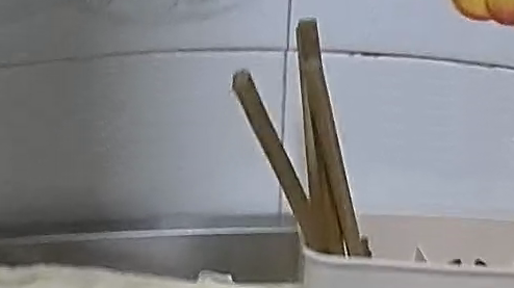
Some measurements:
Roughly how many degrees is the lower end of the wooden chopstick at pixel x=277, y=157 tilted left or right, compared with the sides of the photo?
25° right

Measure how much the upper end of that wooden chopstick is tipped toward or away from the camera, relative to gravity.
16° toward the camera

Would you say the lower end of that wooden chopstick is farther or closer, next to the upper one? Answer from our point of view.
farther

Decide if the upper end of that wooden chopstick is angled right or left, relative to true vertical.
left

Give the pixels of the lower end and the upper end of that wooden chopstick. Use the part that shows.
x=317, y=245 and x=236, y=71

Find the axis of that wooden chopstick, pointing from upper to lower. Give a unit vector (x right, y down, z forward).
[0.38, 0.80, 0.45]

